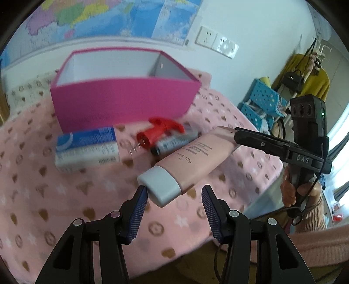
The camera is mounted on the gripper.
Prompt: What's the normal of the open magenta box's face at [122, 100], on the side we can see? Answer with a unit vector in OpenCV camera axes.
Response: x=0.42, y=0.78, z=-0.47

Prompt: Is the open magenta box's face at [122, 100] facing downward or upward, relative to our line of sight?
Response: Down.

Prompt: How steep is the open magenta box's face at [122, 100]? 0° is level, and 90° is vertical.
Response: 87°.

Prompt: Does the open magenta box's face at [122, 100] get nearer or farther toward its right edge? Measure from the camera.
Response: Farther.

